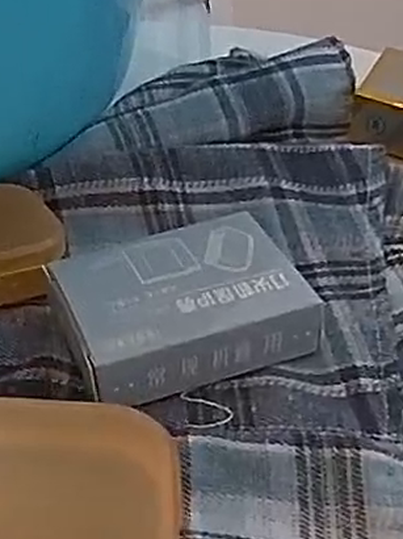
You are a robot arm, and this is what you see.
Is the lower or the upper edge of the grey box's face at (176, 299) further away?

the upper edge

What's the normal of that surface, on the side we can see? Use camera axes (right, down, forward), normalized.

(0.02, -0.78, -0.62)

